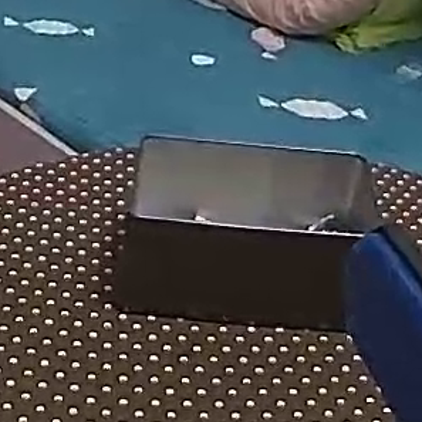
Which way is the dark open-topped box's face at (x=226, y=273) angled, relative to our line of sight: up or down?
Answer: Down.
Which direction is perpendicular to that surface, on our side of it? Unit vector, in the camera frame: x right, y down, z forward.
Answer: x=-0.01, y=0.54, z=-0.84
